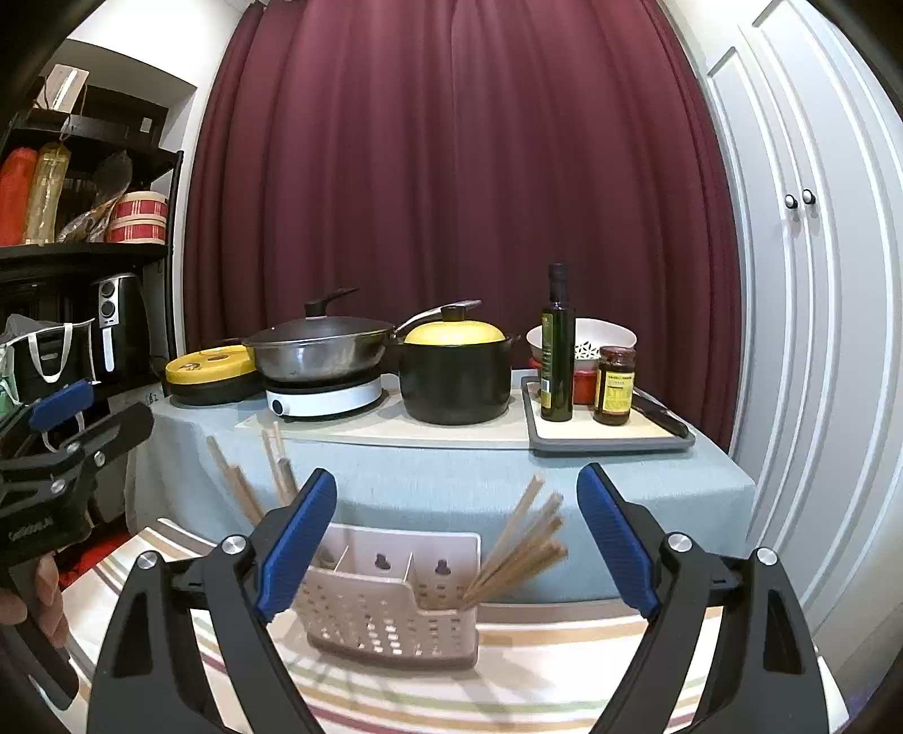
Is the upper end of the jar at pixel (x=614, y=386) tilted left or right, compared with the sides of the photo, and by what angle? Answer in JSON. {"direction": "right", "degrees": 7}
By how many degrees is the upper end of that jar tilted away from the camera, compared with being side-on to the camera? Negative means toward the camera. -10
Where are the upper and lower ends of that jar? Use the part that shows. (x=618, y=346) and (x=609, y=425)
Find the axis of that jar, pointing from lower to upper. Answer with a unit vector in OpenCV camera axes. (0.03, -0.99, -0.15)
